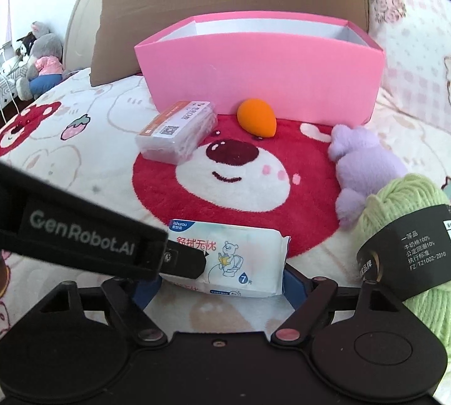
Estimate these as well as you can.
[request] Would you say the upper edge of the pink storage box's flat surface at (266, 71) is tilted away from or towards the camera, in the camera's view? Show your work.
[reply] Normal (right, down, forward): x=-0.24, y=0.81, z=-0.53
Result: Towards
